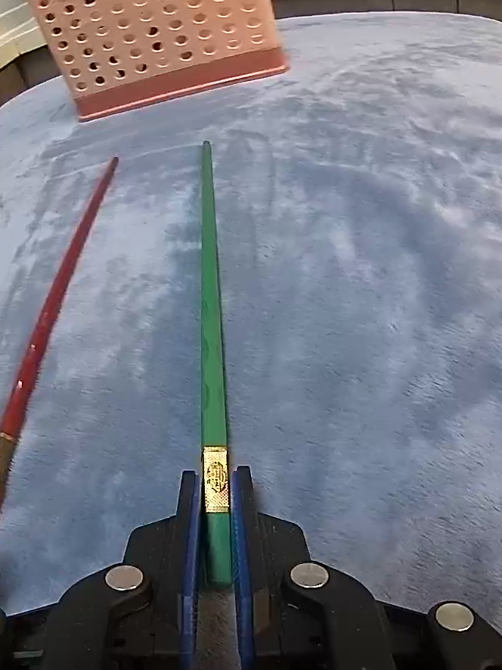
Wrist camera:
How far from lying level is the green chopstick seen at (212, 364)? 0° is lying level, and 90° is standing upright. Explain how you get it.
Ends: lower (220, 588); upper (206, 141)
Axis, upper to lower (right, down, forward): x=0.08, y=0.74, z=-0.67
Up: x=-0.20, y=-0.64, z=-0.74
Result: 1°
